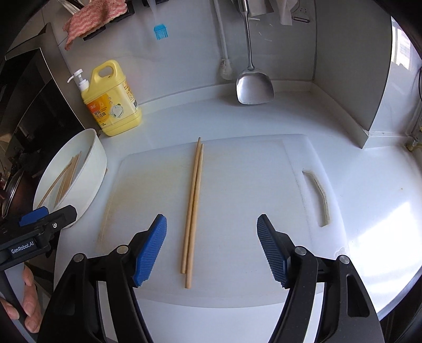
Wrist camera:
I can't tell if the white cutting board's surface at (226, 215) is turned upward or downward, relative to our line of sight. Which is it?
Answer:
Upward.
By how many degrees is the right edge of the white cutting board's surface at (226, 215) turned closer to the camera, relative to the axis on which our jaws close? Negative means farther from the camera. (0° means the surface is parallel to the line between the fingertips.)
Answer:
10
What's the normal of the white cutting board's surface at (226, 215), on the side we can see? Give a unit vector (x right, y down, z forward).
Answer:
[-0.17, -0.61, -0.77]
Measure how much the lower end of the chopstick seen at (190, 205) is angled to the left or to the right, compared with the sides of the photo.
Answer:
7° to the left.
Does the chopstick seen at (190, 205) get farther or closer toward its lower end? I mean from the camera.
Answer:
Closer.
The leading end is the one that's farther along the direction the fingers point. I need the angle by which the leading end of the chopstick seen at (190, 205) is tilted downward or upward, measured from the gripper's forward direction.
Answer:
41° upward.
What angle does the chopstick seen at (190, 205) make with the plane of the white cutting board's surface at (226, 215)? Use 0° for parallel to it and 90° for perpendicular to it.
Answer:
1°.
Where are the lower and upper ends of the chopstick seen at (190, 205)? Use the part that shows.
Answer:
(183, 273) and (200, 137)
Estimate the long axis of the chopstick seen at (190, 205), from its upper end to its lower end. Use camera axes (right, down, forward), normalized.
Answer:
[-0.06, 0.80, -0.60]
